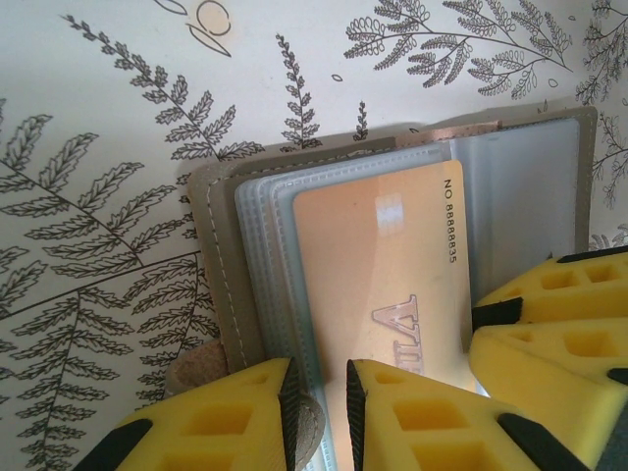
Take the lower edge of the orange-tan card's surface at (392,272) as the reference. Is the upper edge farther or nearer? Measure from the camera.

Nearer

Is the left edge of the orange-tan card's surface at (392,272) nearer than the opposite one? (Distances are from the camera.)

Yes

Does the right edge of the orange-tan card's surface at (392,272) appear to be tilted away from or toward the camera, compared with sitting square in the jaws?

Away

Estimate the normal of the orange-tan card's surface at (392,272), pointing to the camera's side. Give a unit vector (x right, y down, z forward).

(0.47, 0.13, -0.87)

